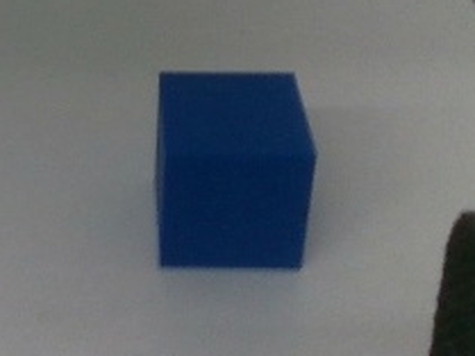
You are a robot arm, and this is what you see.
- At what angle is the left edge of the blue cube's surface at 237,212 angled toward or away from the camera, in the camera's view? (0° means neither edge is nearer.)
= 6 degrees toward the camera
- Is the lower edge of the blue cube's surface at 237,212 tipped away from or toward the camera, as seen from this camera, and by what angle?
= 52 degrees away from the camera
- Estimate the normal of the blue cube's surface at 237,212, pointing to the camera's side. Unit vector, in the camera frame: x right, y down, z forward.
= (0.07, 0.76, -0.64)
